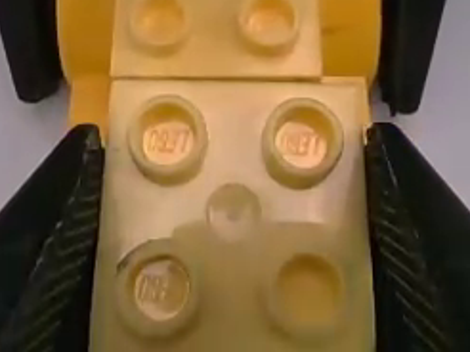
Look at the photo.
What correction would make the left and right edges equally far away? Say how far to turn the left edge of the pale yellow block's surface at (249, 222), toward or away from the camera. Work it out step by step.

Normal (right, down, forward): x=0.01, y=-0.21, z=-0.98
Result: turn it 2 degrees away from the camera

